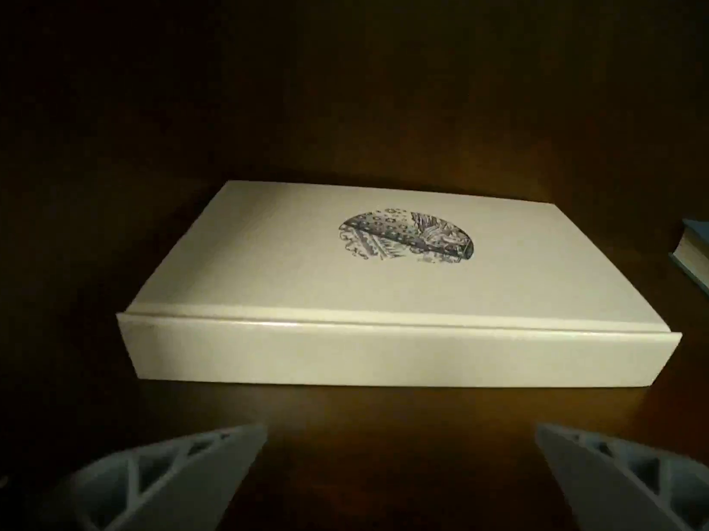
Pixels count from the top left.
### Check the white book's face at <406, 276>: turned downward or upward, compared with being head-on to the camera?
Upward

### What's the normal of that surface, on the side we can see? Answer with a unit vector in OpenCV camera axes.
(0.04, -0.86, -0.50)

